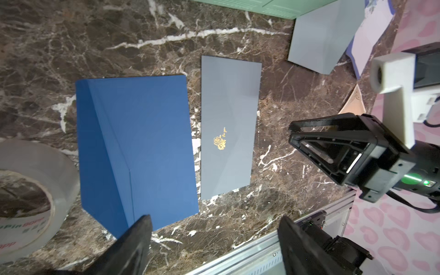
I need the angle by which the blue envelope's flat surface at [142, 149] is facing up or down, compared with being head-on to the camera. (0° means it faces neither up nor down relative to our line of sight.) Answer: 20° down.
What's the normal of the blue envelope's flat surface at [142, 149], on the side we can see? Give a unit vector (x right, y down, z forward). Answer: x=0.47, y=0.28, z=-0.84
